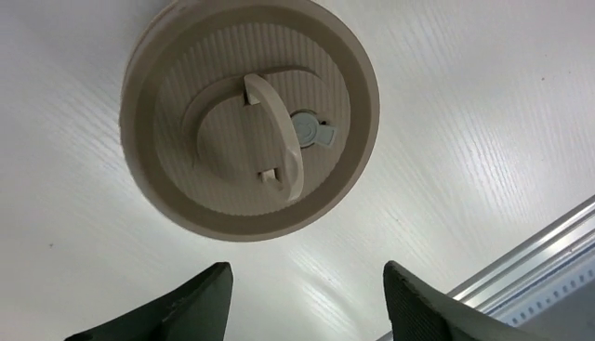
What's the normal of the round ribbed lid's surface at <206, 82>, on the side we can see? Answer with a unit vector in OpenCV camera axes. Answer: x=0.26, y=0.46, z=-0.85
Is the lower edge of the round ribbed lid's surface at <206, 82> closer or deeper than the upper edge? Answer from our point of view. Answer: deeper
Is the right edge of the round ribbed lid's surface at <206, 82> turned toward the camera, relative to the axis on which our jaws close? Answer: no
